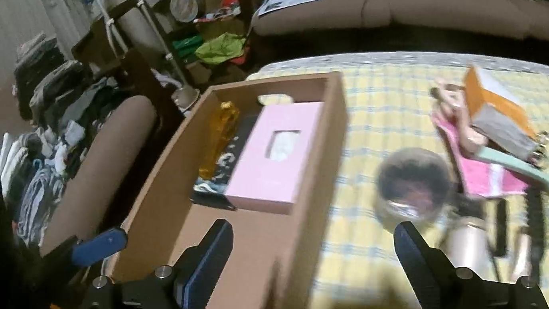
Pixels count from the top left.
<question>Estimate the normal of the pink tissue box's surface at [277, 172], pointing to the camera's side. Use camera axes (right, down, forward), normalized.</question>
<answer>(-0.35, -0.63, -0.70)</answer>
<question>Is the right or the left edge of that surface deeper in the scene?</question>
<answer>The left edge.</answer>
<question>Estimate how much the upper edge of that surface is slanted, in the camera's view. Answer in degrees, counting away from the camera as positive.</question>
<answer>38</answer>
